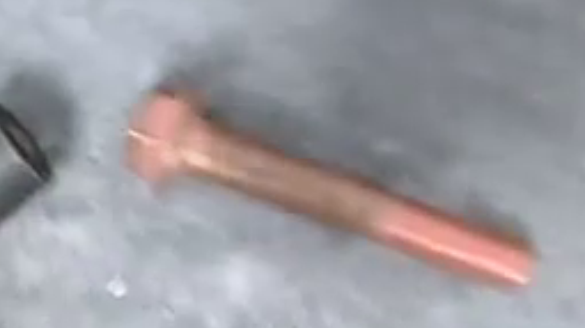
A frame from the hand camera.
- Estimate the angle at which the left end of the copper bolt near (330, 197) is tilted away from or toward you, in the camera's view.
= toward by 13°
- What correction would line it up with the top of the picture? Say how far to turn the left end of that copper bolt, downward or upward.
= turn it down by 21°
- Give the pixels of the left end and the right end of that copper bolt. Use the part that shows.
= (131, 120) and (532, 273)
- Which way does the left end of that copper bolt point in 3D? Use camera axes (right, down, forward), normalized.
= (-0.92, -0.35, -0.17)
